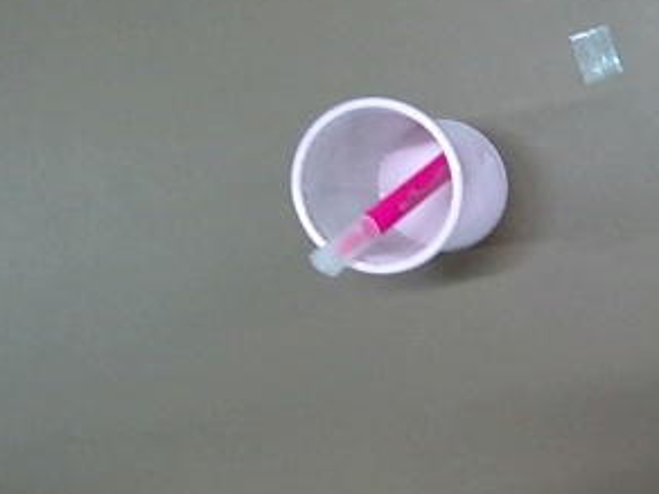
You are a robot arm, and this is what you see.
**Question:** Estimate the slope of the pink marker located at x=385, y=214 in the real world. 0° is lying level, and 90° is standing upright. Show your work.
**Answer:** Ends: right x=450, y=162; left x=318, y=268
Axis, left to right (right, down, forward): (0.74, -0.65, 0.17)
Up: (-0.44, 0.12, -0.89)
Result: 33 deg

